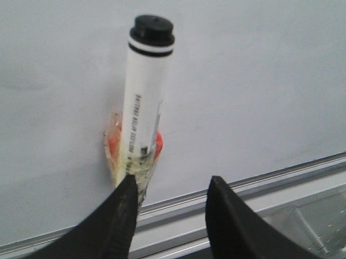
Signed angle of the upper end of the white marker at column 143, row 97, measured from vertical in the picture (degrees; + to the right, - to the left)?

8

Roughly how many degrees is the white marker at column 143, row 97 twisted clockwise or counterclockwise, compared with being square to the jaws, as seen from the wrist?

8 degrees clockwise

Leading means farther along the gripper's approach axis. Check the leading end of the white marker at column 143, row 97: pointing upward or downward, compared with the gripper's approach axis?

downward

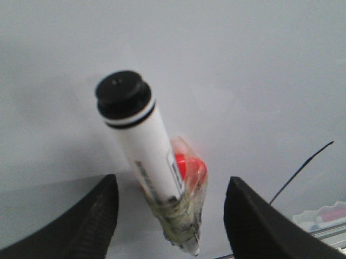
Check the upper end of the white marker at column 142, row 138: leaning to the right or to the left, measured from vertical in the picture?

to the left

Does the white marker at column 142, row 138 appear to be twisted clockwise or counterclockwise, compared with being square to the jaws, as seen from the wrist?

counterclockwise

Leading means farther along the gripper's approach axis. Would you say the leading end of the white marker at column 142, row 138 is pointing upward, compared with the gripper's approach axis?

nope

